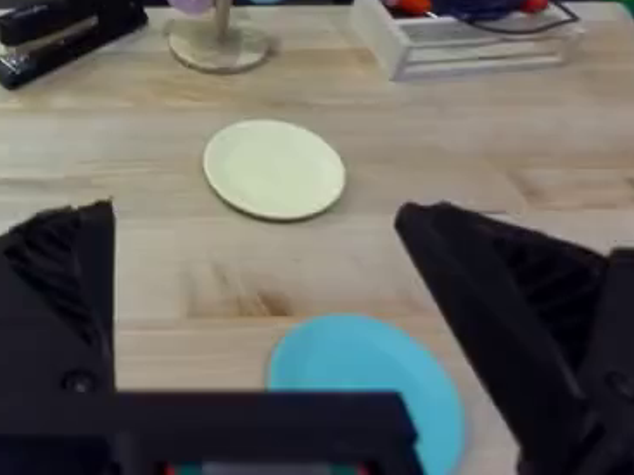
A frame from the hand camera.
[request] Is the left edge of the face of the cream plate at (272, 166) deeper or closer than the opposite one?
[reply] Closer.
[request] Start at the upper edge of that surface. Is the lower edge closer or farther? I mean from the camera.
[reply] Closer.
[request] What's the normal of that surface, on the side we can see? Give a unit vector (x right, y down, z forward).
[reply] [0.19, -0.61, -0.77]
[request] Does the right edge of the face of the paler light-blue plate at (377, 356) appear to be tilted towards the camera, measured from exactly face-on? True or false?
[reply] False.
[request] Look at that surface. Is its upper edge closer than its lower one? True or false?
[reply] False.
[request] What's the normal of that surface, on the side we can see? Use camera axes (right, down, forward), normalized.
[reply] [0.20, -0.61, -0.77]
